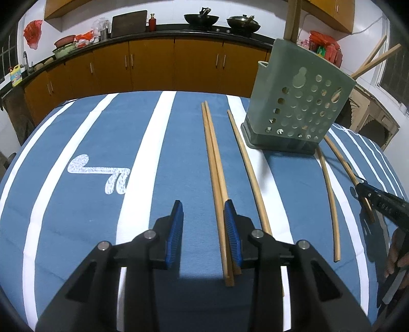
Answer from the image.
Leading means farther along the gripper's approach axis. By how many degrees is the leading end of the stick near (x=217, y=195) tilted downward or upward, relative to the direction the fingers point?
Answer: Up by 34 degrees.
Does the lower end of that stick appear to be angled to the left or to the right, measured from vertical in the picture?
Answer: Right.
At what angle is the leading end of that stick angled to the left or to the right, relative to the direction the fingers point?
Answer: Left by 5 degrees.
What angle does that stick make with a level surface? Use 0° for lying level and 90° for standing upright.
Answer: 0 degrees.
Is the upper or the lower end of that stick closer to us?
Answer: Lower.
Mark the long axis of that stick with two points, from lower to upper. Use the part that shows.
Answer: (x=229, y=286) and (x=202, y=103)
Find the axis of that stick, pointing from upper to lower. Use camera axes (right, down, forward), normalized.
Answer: [0.08, 0.75, -0.65]
